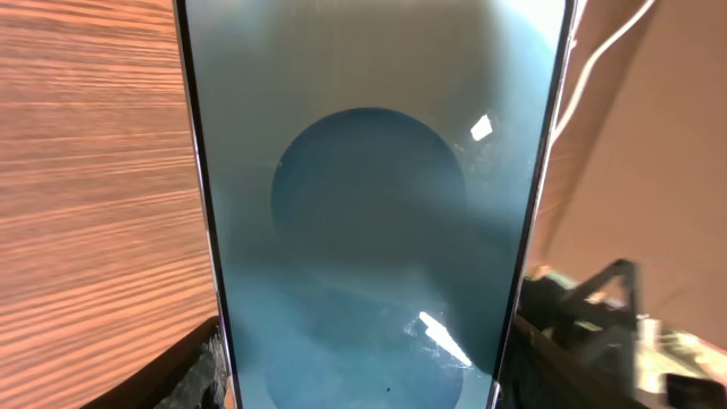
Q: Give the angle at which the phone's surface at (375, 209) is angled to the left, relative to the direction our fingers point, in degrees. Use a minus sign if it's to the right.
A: -2
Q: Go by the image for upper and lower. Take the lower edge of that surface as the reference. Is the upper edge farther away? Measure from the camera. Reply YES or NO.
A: NO
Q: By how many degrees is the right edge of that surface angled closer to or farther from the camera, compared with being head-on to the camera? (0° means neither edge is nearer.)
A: farther by 4°
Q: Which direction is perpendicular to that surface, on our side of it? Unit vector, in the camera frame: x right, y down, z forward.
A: x=0.04, y=0.33, z=-0.94
